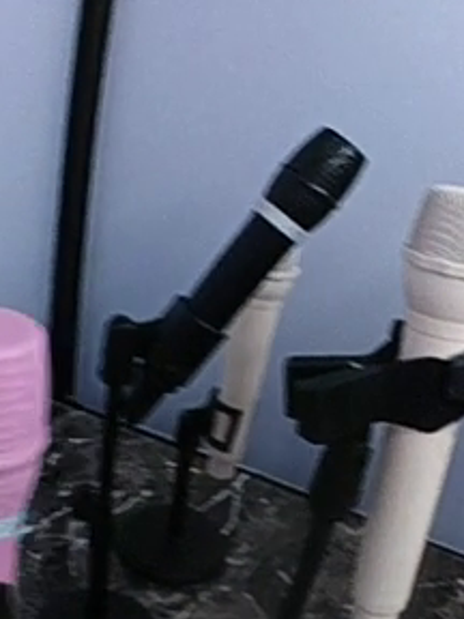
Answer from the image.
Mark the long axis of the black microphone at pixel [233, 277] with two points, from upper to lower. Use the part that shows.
[347, 140] and [124, 417]

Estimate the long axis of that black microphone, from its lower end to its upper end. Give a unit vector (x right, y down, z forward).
[0.61, -0.77, -0.18]

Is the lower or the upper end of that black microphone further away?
the lower end

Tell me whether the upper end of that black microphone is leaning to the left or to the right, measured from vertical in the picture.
to the right

